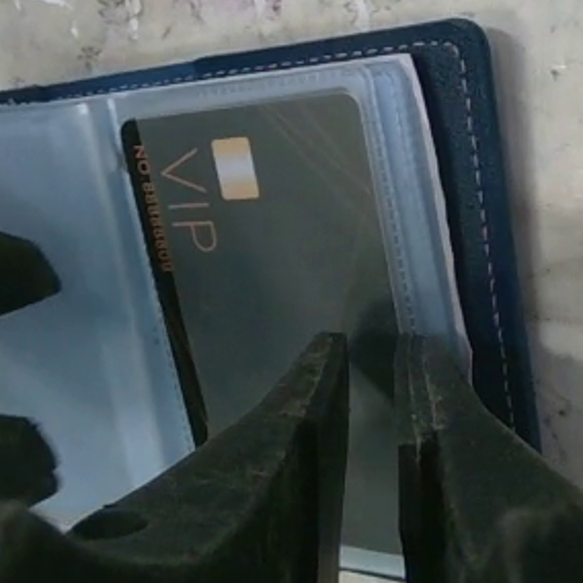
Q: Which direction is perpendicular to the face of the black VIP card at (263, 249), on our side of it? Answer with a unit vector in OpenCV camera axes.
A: (-0.61, 0.29, -0.74)
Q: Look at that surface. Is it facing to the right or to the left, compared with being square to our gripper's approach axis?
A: To the left
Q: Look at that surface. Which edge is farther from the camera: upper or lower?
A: The lower edge
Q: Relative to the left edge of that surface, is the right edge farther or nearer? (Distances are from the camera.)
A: Nearer
